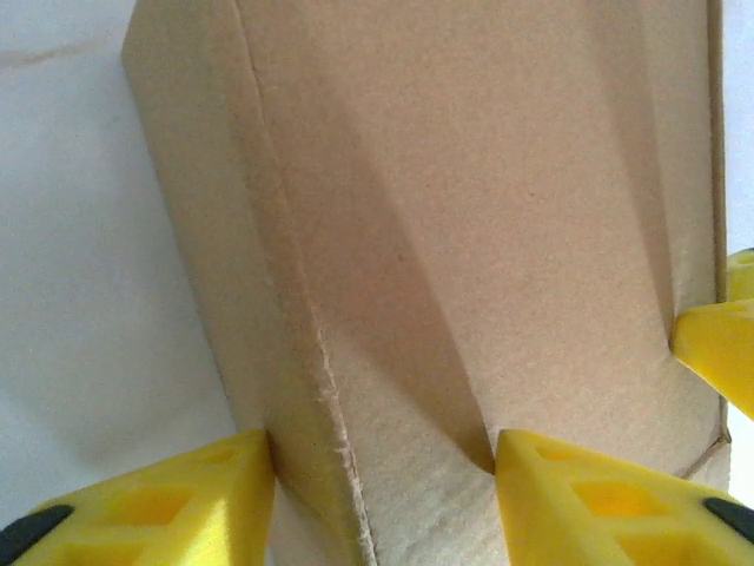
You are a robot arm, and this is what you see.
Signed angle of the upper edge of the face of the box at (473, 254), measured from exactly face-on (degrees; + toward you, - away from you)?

4

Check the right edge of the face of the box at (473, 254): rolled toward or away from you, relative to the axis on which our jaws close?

away

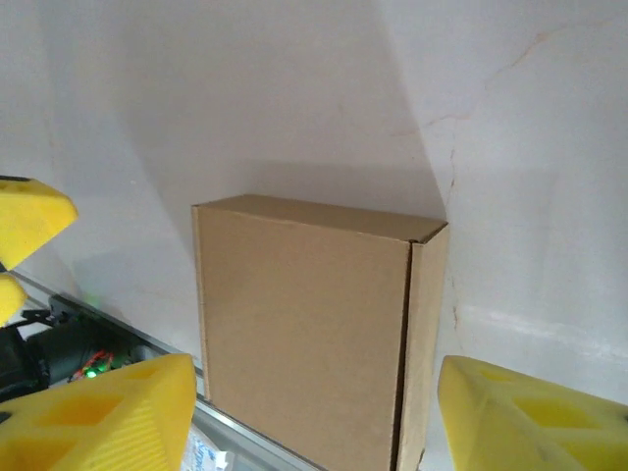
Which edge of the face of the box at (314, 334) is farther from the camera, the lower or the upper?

lower

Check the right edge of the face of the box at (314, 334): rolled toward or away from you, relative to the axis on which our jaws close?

toward

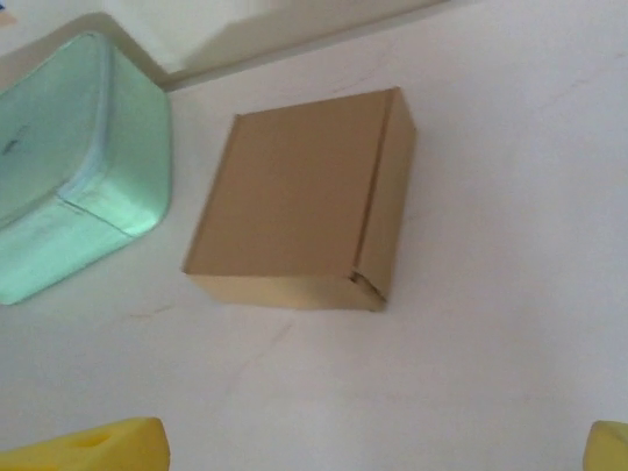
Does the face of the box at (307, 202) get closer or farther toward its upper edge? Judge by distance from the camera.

farther

